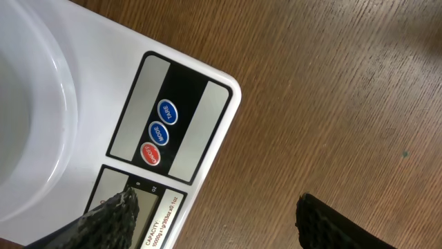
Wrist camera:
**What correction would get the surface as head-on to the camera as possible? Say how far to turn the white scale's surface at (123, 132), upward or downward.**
Turn it upward by 14 deg.

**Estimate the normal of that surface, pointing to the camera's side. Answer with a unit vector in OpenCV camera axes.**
x=0.11, y=0.21, z=-0.97

